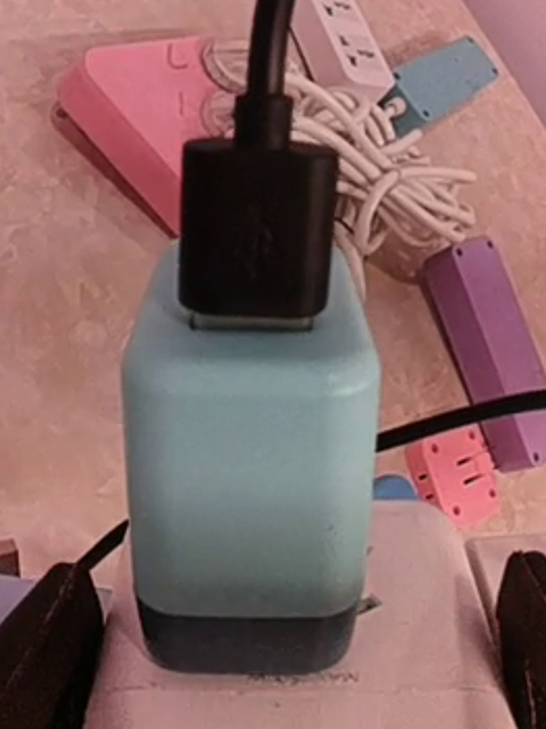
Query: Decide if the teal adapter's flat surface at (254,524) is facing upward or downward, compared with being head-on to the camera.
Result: down
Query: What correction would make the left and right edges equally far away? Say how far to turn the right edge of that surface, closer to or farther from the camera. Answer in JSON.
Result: {"turn": "none", "degrees": 0}
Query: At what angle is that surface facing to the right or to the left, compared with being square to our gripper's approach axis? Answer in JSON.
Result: {"direction": "right", "degrees": 2}
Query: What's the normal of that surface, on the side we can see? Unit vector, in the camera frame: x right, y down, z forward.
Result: [0.02, 0.45, -0.89]
